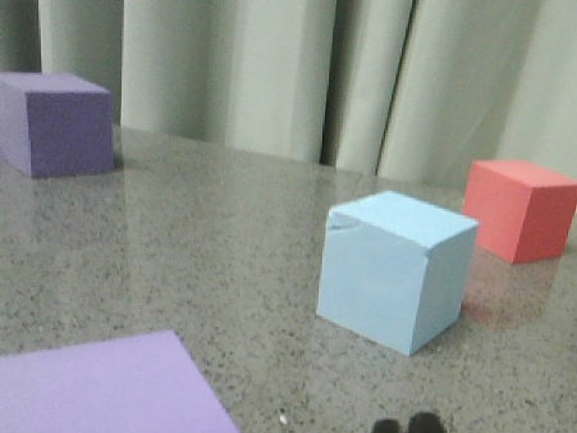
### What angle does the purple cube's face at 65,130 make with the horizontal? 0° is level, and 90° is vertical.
89 degrees

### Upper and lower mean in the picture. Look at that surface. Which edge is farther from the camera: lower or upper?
Lower

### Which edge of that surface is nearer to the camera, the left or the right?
Left

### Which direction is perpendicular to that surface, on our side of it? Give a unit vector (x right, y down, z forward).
[0.65, 0.31, -0.69]

